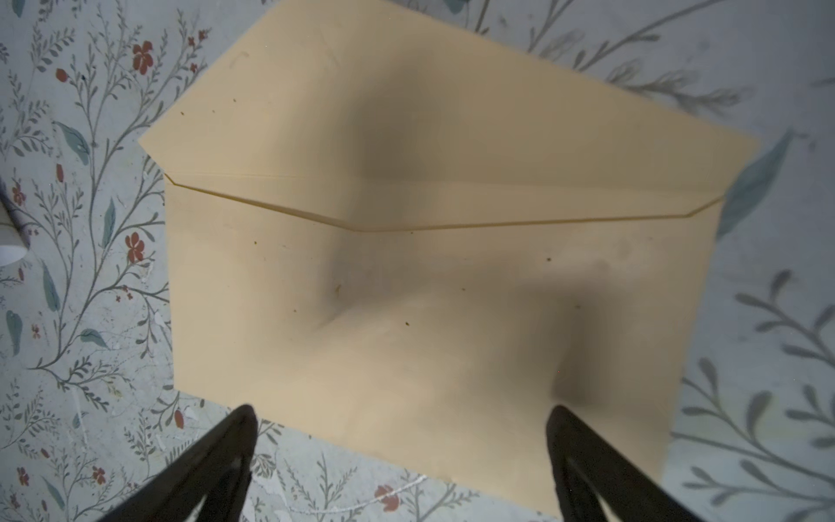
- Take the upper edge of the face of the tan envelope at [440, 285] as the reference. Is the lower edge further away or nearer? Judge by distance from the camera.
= further away
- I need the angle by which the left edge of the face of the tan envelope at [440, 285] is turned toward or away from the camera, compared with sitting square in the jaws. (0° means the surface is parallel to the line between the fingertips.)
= 18° away from the camera
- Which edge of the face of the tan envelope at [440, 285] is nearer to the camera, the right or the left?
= the right edge
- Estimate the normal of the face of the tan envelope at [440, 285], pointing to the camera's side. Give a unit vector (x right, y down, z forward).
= [-0.25, 0.17, -0.95]
